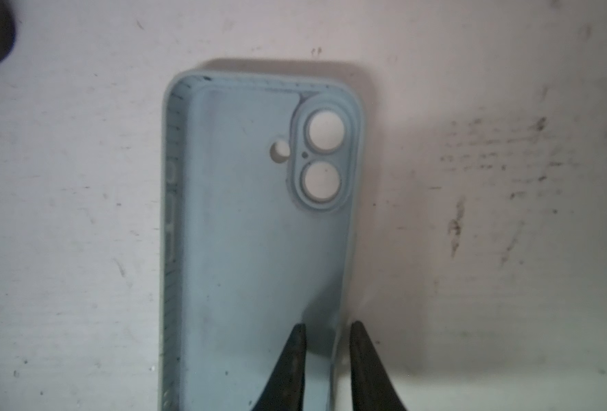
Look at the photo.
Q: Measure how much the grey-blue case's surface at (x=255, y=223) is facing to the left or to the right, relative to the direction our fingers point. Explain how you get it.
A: Normal (right, down, forward): x=-0.18, y=0.12, z=-0.98
Fingers: x=0.08, y=-0.46, z=0.88
Result: Left by 5°
